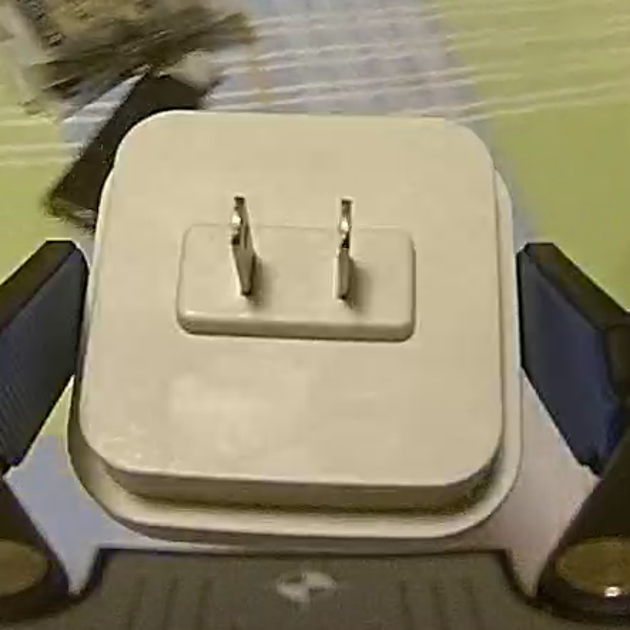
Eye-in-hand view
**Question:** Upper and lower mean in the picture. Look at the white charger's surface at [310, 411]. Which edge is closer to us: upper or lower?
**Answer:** Lower

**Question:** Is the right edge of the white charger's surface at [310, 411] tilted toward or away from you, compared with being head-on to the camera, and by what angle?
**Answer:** 1 degree toward

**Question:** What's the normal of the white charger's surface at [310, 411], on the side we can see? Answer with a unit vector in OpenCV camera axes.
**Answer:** (-0.02, -0.40, -0.92)

